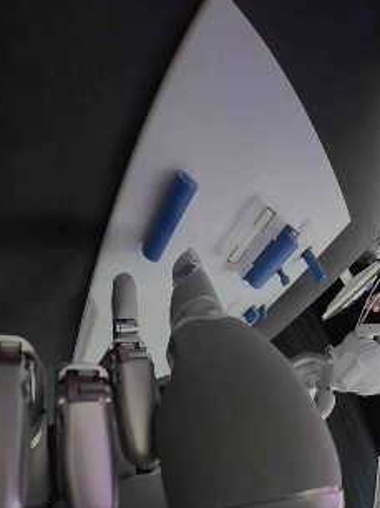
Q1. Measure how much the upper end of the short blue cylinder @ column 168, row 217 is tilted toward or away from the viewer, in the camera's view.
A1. 25° toward.

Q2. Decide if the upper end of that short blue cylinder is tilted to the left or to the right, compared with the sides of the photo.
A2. Right.

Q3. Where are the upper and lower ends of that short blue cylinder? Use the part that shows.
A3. column 189, row 176 and column 149, row 258

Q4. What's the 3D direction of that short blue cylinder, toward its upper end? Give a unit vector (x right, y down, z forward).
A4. (0.52, -0.71, -0.47)

